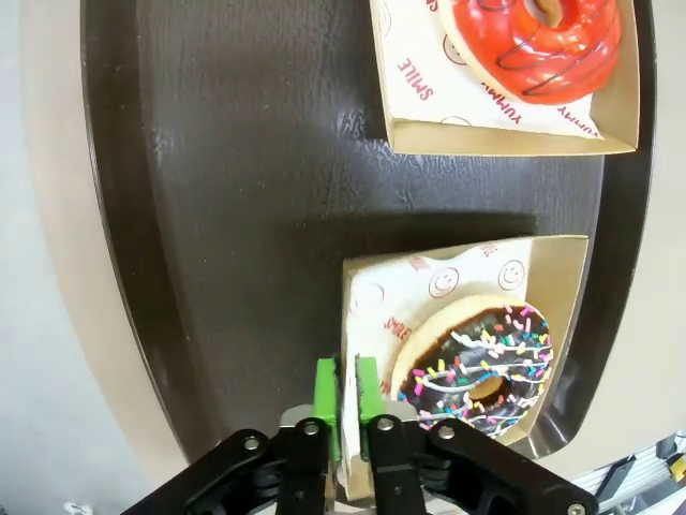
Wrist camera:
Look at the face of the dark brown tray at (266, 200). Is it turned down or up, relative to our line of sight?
down
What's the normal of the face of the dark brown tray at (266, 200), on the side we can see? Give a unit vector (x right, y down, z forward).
[0.05, 0.37, -0.93]
